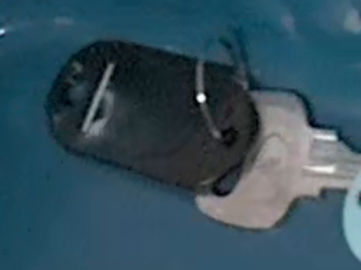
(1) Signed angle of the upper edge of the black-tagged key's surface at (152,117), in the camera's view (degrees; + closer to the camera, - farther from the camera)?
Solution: -26
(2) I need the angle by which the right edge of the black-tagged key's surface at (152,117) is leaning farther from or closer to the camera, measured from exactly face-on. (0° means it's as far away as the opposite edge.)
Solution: Closer by 29 degrees
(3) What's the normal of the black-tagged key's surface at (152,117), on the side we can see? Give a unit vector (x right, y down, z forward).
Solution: x=-0.43, y=-0.39, z=-0.81
